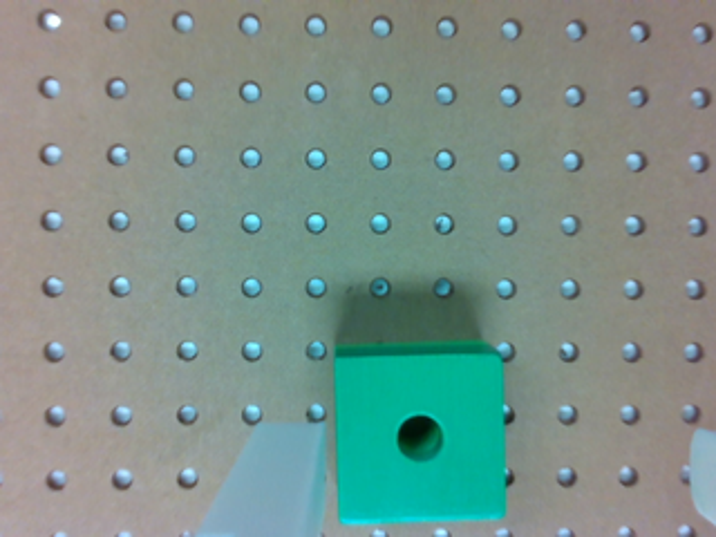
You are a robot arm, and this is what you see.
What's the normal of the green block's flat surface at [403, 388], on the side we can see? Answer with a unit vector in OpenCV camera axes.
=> (0.03, 0.05, -1.00)
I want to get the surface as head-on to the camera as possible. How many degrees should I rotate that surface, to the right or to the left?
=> turn it left by 6 degrees
